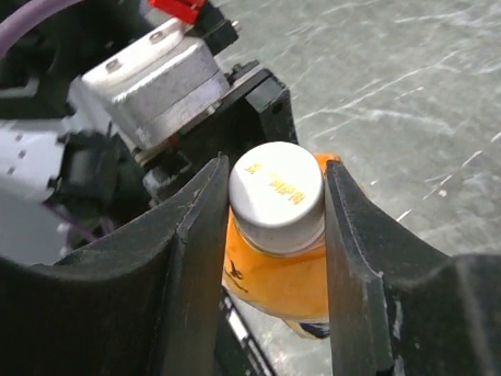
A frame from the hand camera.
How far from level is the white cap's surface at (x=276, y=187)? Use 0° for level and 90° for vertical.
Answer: 16°
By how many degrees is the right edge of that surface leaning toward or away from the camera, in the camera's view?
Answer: 7° toward
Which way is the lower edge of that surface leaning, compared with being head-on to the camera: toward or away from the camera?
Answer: toward
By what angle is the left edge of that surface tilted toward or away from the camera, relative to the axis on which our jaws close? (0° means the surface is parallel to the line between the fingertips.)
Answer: 4° away
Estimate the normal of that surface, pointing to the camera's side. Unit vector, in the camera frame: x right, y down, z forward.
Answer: [-0.15, -0.42, -0.89]
